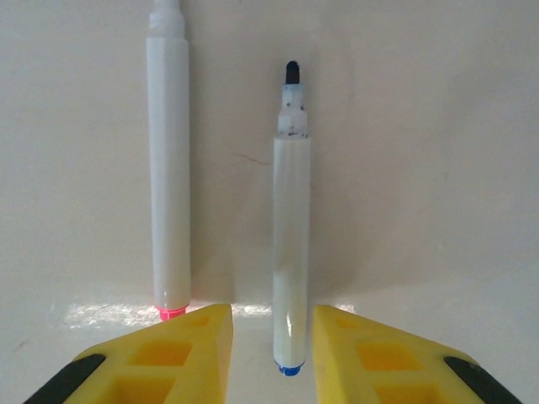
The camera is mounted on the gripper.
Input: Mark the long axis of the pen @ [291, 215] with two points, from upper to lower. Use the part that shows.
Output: [293, 61] and [289, 375]
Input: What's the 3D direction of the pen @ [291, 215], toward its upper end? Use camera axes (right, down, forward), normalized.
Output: x=-0.01, y=-0.96, z=-0.28
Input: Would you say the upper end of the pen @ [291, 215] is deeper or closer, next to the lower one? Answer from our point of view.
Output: closer
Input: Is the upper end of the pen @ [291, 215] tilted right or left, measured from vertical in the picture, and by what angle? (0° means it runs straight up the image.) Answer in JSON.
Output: {"direction": "right", "degrees": 1}
